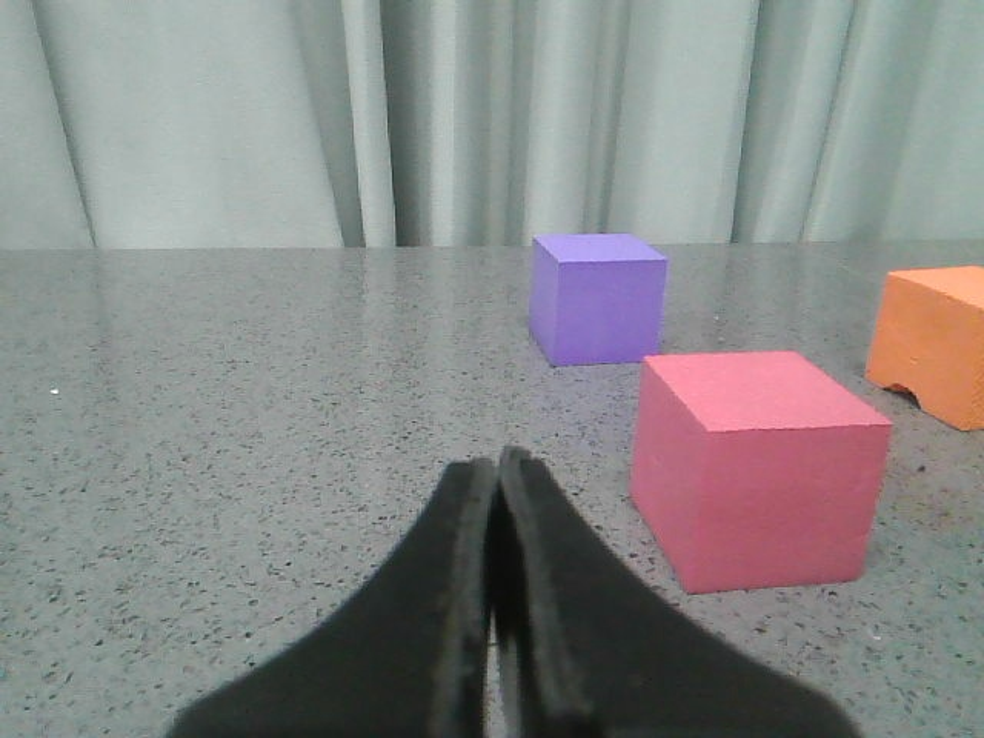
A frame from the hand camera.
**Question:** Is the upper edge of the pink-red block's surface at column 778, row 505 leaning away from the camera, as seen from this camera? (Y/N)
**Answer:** N

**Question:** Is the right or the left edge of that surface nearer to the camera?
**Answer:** Left

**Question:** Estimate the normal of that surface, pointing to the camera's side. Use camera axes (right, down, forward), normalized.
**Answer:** [0.12, 0.40, -0.91]

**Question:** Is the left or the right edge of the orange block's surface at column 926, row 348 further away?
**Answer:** Left

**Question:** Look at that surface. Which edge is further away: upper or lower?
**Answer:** Lower

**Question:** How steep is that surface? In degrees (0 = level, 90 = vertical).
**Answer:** 88°

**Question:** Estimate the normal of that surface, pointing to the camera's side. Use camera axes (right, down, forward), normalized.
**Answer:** [-0.96, 0.12, -0.24]

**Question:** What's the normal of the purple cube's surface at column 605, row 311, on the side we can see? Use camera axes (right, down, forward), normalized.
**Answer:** [0.17, 0.40, -0.90]

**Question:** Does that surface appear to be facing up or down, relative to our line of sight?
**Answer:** Down

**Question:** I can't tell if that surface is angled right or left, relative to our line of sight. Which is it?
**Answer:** Right

